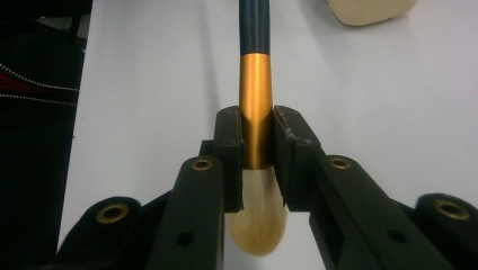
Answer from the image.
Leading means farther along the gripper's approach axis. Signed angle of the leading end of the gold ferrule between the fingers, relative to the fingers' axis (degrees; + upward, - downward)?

69

